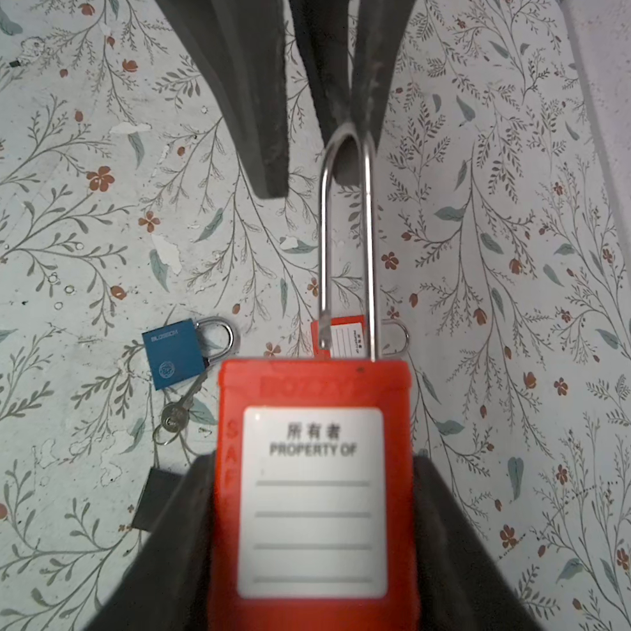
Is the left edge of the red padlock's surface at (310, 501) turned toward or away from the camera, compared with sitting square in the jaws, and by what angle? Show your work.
Normal (right, down, forward): (0.04, -0.04, -1.00)
Line between the fingertips: (1.00, -0.01, 0.01)
Result: Toward by 1 degree
